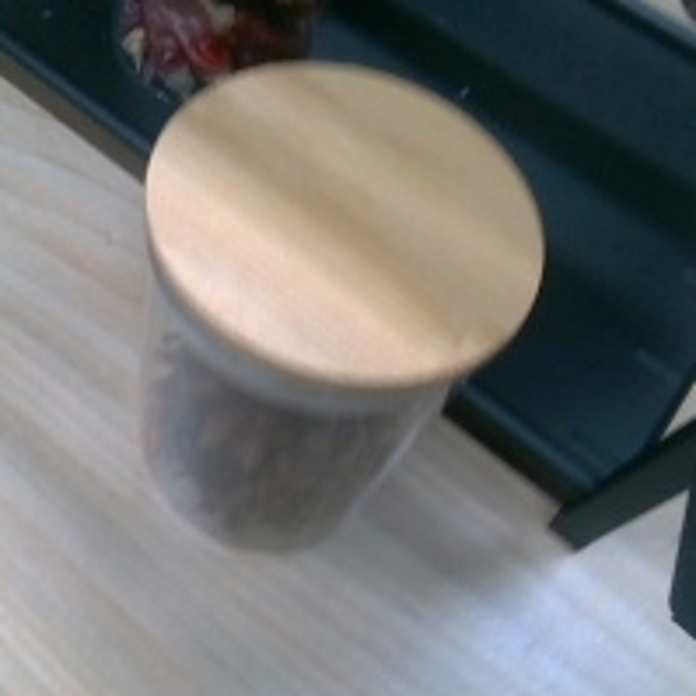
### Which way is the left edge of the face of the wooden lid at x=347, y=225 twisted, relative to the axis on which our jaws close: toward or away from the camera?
toward

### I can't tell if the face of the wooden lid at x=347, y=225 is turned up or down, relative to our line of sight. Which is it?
up

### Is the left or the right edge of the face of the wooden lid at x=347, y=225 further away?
right

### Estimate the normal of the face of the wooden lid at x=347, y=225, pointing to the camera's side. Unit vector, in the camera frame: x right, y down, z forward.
x=0.25, y=-0.52, z=-0.81

